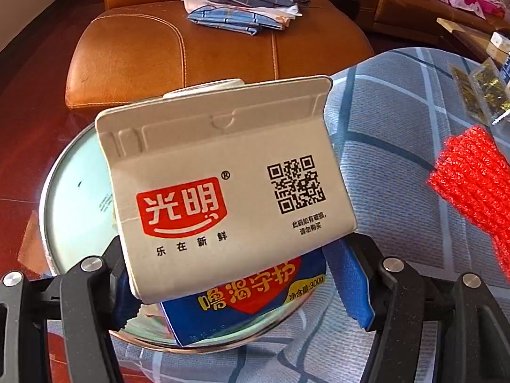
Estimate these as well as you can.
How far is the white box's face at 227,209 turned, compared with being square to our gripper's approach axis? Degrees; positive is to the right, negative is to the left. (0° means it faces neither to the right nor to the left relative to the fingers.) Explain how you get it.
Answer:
Normal (right, down, forward): x=0.26, y=-0.11, z=-0.96
Fingers: x=-0.05, y=-0.45, z=0.89
Result: 14
